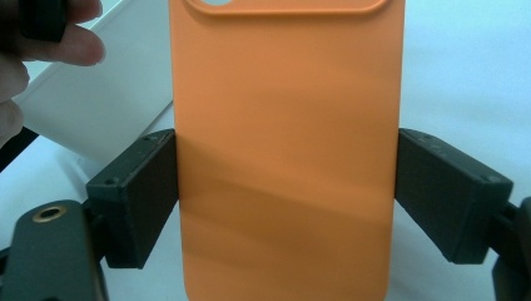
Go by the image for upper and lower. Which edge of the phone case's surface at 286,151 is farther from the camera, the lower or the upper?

lower

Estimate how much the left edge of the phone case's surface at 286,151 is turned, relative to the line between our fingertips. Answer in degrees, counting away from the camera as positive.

5

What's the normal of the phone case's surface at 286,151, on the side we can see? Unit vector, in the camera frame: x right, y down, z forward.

[-0.08, 0.14, -0.99]

